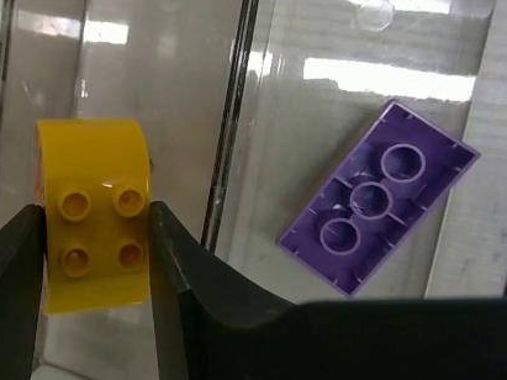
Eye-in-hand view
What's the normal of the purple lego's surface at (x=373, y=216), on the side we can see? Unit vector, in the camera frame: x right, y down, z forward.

(-0.03, 0.13, -0.99)

